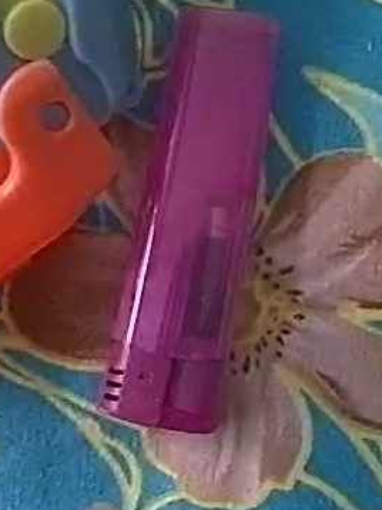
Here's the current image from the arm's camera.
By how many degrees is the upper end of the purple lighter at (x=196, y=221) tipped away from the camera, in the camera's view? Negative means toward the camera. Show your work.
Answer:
Ends: upper (x=234, y=11); lower (x=153, y=426)
Axis, lower to upper (right, down, forward): [0.18, -0.98, 0.07]
Result: 6
